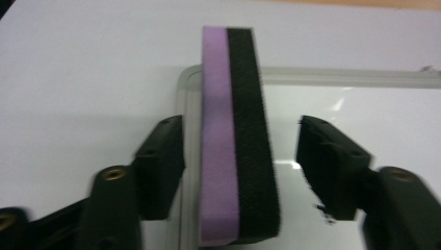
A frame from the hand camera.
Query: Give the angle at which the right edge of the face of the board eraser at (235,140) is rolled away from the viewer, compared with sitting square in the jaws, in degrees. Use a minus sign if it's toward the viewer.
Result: 3
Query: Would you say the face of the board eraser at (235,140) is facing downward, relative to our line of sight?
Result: no
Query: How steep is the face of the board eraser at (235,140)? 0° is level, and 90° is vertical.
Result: 1°
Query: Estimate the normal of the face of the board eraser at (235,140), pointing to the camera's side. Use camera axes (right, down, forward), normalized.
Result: x=0.05, y=-0.51, z=-0.86
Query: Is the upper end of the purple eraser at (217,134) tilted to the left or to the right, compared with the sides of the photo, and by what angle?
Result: left by 2°
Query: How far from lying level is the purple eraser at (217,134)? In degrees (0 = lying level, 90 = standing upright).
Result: 0°
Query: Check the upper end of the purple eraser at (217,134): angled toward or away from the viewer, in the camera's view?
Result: away
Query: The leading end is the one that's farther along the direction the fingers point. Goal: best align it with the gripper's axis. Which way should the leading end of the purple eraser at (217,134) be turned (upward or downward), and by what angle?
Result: turn it down by 41°
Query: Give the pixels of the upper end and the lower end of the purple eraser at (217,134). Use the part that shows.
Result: (214,27) and (221,245)
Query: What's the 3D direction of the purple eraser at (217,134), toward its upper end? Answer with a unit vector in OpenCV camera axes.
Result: x=-0.04, y=-0.86, z=0.51
